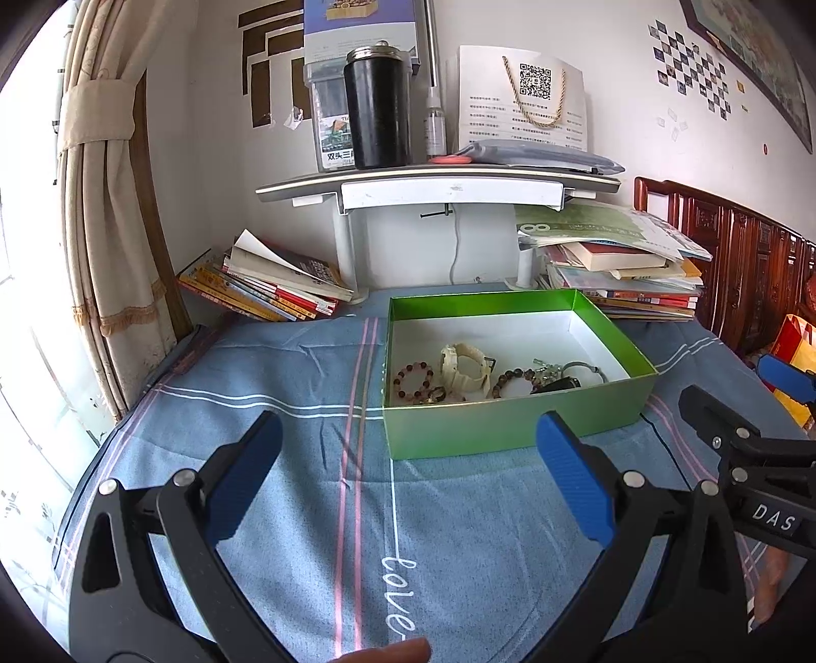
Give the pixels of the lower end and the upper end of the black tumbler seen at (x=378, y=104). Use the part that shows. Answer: (x=384, y=167) and (x=372, y=42)
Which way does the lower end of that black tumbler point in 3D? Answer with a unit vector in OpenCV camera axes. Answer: (0.08, 0.82, 0.56)
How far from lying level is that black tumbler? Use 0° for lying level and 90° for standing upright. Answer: 88 deg
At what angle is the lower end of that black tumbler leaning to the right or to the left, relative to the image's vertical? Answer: right by 6 deg
